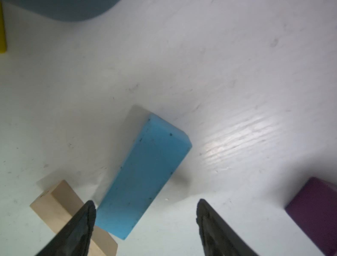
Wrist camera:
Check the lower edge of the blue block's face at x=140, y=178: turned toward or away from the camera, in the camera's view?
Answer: away from the camera
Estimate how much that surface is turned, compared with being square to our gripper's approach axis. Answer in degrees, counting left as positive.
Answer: 7
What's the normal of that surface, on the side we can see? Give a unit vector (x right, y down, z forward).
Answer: x=0.02, y=0.34, z=-0.94
